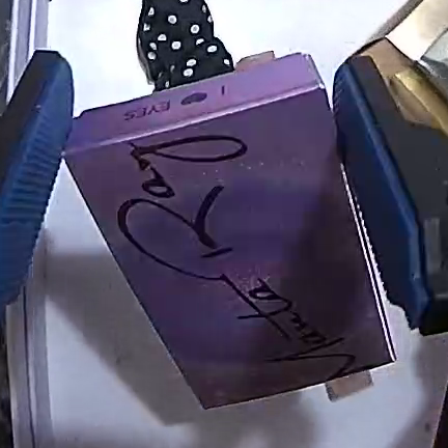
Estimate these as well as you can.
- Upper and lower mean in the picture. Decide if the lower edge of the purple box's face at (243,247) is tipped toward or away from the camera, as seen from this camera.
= Away from the camera.
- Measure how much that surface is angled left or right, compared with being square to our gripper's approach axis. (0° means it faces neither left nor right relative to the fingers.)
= 0°.
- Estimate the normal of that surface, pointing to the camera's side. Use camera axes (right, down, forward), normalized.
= (0.06, 0.61, -0.79)
